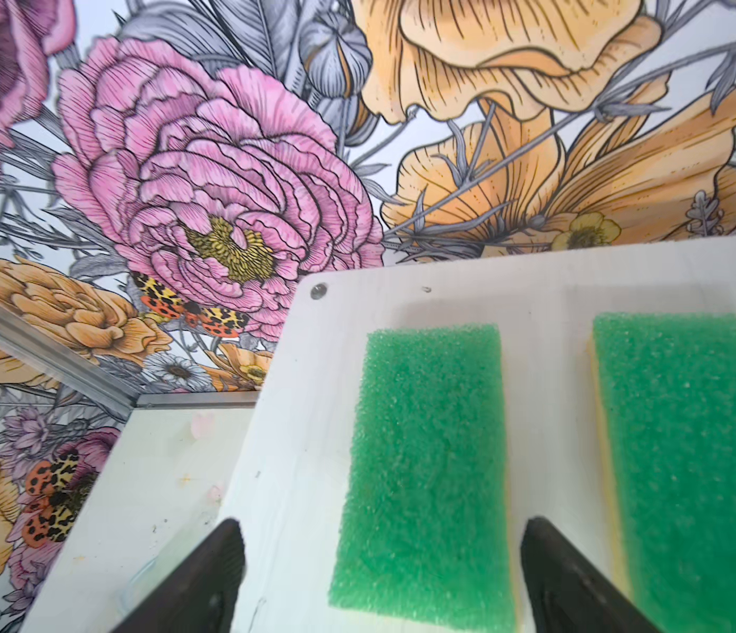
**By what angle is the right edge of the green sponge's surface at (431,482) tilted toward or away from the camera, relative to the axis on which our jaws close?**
15° toward

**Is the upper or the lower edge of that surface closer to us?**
lower

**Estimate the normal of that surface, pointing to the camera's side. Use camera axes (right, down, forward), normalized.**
(-0.28, -0.60, -0.75)

